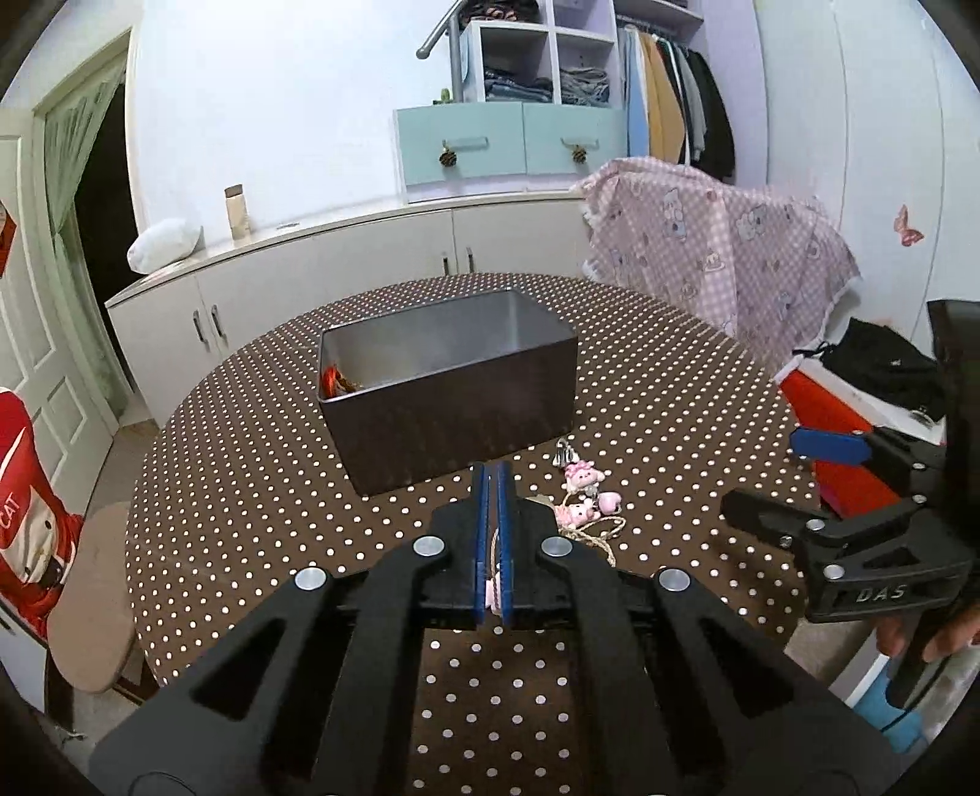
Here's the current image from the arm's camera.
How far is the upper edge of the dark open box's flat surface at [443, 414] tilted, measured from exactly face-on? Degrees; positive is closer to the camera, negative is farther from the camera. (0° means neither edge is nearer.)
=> 35
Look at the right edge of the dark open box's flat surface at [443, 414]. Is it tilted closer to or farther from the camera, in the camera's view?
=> farther
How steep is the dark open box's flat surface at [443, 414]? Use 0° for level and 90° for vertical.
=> 89 degrees
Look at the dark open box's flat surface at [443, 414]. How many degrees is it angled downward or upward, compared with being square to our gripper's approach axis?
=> down by 15 degrees
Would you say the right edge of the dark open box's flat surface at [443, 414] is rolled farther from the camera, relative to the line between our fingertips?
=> yes
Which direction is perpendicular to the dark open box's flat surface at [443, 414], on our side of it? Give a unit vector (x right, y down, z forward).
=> [0.37, 0.52, -0.77]
